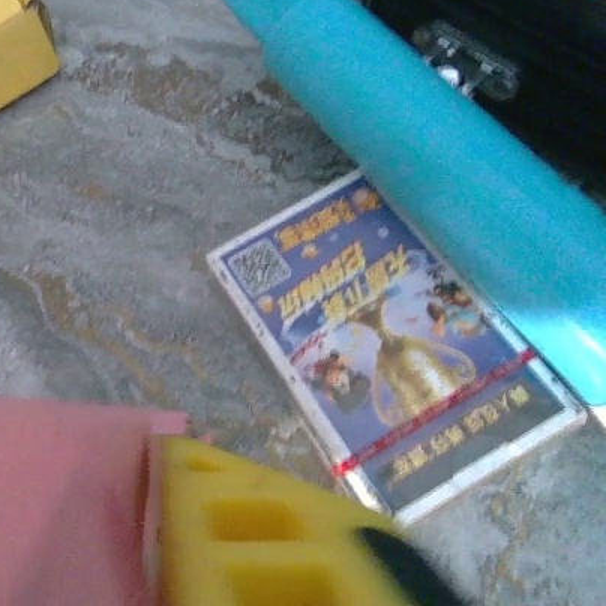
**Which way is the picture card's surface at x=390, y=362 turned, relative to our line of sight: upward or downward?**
upward

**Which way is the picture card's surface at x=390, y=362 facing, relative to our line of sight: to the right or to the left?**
to the right

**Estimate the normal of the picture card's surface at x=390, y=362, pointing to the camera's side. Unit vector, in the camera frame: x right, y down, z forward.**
(0.11, -0.31, -0.94)

